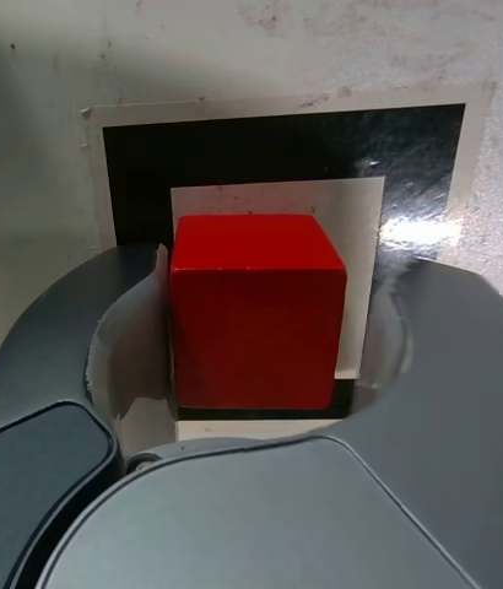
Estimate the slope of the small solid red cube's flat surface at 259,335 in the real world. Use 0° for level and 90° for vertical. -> 8°
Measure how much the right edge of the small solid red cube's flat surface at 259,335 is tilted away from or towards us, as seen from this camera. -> 6° away
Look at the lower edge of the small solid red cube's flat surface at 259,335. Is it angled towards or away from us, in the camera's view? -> away
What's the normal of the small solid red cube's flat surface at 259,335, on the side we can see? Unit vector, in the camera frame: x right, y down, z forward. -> x=0.08, y=0.32, z=-0.94
